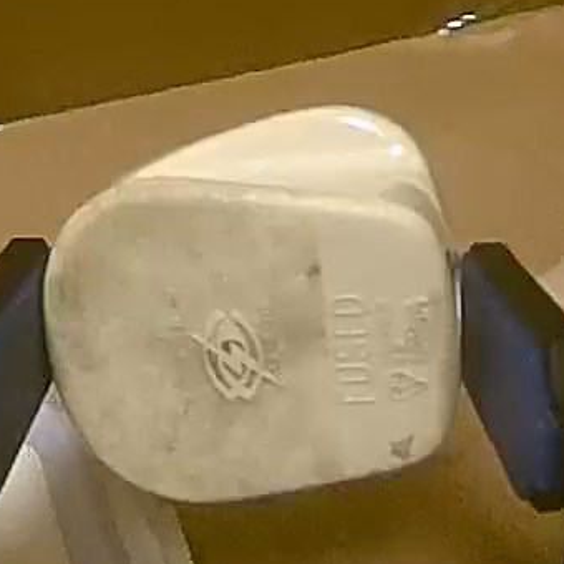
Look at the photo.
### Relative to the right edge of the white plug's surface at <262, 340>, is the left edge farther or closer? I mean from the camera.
farther

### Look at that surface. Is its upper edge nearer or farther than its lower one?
nearer

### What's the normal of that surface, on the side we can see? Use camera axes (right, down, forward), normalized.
[-0.13, 0.37, -0.92]

